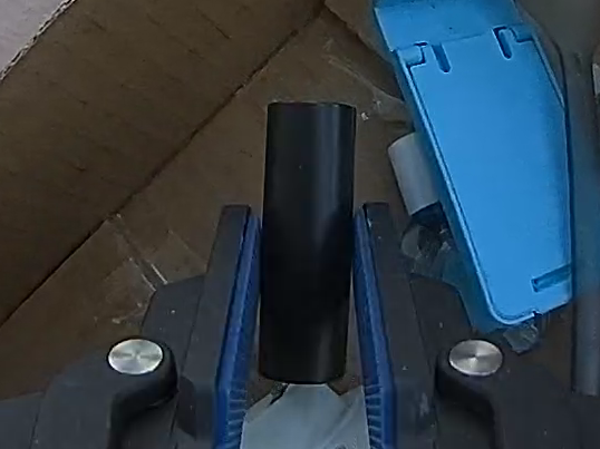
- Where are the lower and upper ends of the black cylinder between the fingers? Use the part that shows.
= 298,383 and 316,103
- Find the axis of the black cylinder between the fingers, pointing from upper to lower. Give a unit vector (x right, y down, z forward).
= [-0.06, 1.00, 0.02]
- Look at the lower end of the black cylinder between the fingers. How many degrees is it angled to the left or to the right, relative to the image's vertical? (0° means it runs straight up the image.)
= Left by 4°.
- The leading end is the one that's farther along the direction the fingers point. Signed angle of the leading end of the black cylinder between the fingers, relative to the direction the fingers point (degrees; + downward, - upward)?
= -62
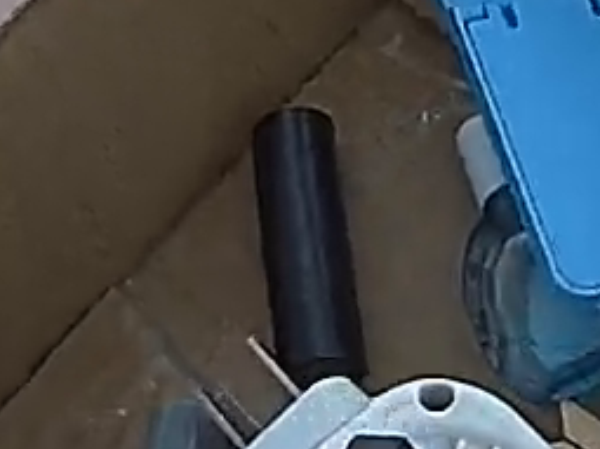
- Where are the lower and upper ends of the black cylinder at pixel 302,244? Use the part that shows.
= 319,384 and 288,104
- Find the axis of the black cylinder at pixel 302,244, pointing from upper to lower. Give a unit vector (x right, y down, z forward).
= [0.10, 0.91, -0.41]
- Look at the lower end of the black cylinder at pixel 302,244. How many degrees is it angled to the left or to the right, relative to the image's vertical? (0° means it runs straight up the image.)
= Right by 6°.
